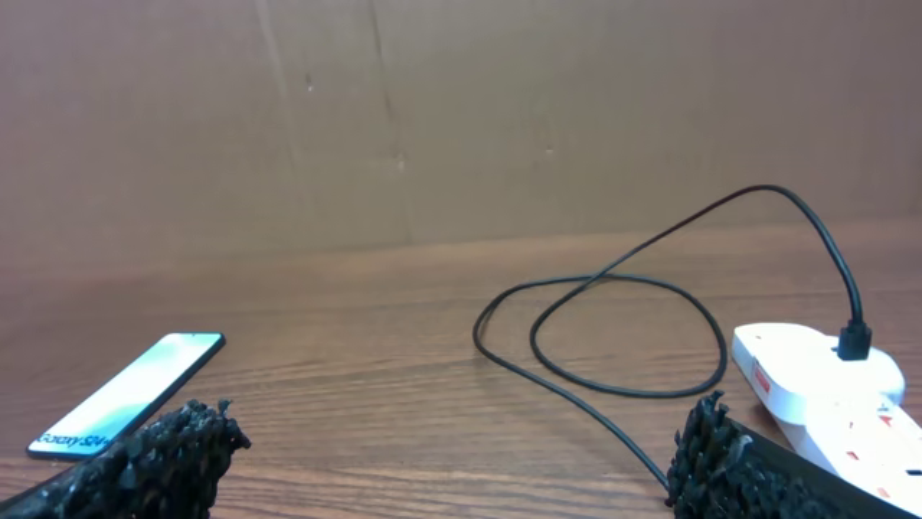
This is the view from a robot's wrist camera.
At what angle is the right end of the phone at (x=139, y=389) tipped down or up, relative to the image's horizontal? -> up by 38°
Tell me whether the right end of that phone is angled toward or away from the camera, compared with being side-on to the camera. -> away
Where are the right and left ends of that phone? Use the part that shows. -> (x=216, y=327) and (x=41, y=466)
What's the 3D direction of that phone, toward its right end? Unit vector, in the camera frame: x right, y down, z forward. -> [0.27, -0.44, 0.85]
